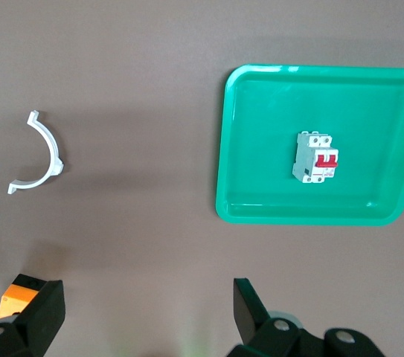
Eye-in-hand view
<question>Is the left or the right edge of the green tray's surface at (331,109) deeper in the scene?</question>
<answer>right</answer>
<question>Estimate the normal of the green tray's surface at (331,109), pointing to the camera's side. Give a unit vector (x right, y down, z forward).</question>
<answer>(0.11, 0.31, -0.95)</answer>
